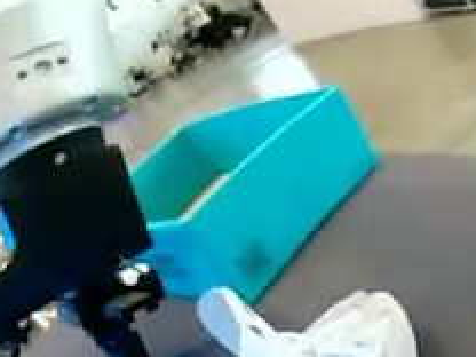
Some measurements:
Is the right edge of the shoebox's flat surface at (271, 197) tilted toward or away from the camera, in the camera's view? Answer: Away from the camera
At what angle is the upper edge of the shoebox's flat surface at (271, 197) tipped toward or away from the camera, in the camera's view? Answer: 2° away from the camera
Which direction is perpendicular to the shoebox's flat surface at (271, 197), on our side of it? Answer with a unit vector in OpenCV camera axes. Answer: (0.61, -0.07, -0.79)
